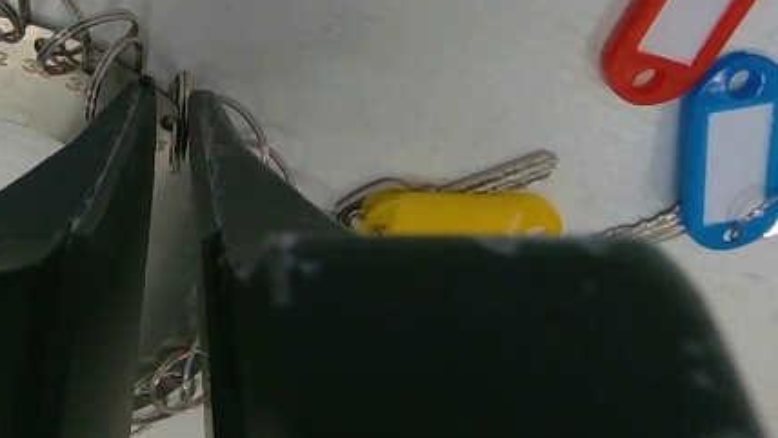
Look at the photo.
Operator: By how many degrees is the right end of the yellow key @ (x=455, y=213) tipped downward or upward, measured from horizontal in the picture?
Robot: Down by 1°.
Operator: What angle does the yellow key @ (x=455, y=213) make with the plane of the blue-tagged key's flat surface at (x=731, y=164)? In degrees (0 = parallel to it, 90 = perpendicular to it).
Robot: 2°.
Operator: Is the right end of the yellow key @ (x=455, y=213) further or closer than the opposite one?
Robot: Further.
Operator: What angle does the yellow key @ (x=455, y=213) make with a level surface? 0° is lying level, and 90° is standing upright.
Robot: 4°.
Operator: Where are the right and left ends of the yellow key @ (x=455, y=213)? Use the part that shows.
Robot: (x=560, y=215) and (x=358, y=211)
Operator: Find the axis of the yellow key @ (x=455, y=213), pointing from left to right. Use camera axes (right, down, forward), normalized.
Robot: x=0.96, y=-0.01, z=0.29
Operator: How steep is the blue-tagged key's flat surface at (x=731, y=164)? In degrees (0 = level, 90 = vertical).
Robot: 7°.
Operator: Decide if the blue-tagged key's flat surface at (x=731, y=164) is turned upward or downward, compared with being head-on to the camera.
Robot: Down.
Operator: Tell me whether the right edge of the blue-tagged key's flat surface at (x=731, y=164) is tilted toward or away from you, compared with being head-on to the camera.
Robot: Away.
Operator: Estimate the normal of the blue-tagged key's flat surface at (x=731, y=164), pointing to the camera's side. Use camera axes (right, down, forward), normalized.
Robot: x=0.21, y=0.57, z=-0.79
